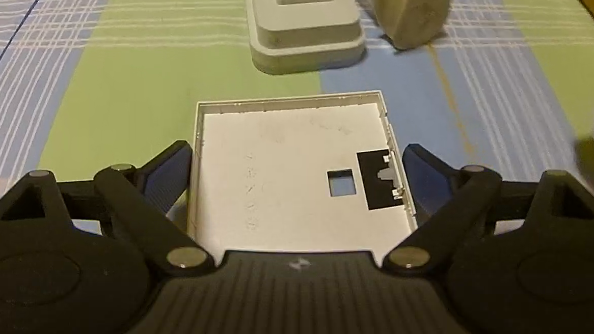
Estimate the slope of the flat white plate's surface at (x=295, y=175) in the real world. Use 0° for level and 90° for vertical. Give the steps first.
Normal (right, down, forward): [-0.03, -0.41, -0.91]
Up: [0.02, -0.43, -0.90]
Result: 3°.
